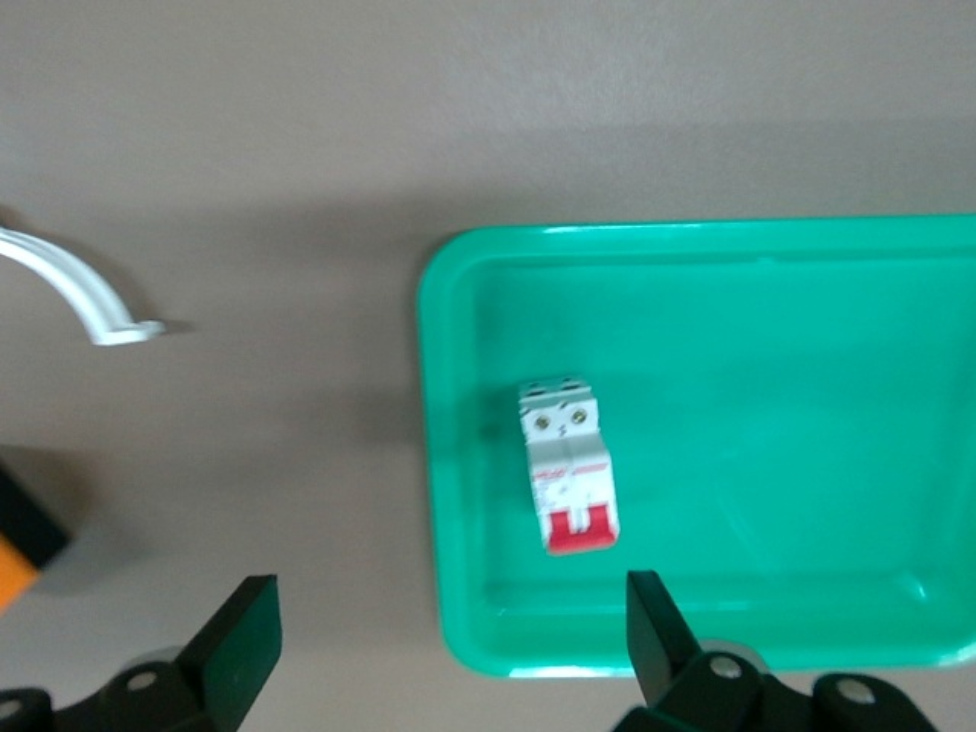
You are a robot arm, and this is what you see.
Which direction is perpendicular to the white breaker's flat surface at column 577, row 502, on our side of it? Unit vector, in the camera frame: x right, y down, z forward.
(-0.04, 0.20, -0.98)
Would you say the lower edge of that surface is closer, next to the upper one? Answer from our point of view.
no
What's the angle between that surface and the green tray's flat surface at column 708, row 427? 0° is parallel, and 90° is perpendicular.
8°
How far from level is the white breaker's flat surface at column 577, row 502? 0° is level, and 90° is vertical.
8°
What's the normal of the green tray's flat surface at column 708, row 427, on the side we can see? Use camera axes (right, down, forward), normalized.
(-0.01, 0.33, -0.94)
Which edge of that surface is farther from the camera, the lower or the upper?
lower
